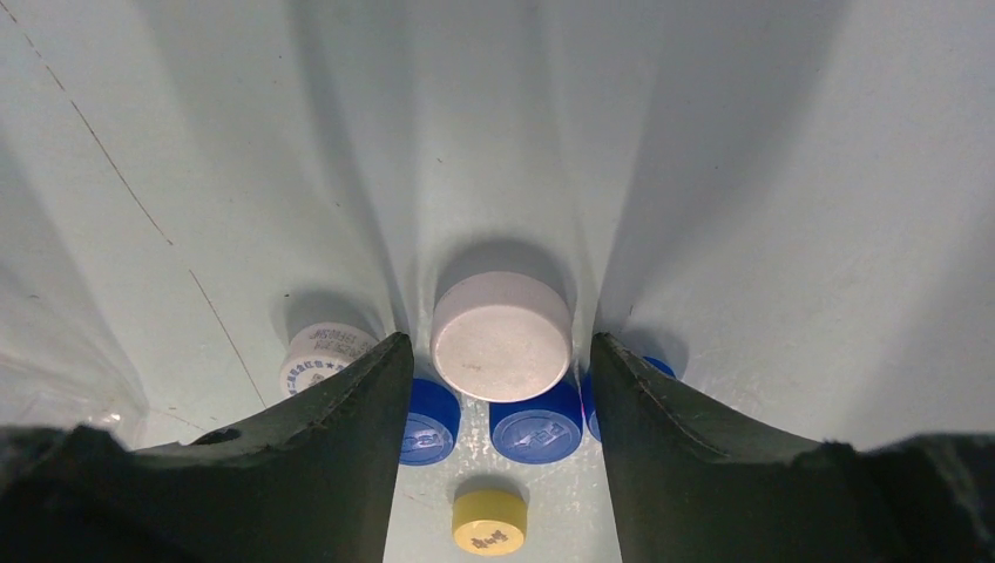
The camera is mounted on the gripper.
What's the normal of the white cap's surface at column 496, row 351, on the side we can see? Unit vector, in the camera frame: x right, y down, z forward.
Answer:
(-0.04, 0.51, -0.86)
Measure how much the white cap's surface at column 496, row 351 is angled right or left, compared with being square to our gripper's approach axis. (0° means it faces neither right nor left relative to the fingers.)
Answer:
Left by 1°
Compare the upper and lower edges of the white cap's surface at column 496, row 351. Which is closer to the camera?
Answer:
Upper
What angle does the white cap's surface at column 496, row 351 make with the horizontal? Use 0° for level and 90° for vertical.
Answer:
5°
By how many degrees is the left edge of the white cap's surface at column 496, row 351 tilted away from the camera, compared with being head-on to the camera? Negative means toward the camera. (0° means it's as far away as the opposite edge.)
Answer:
3
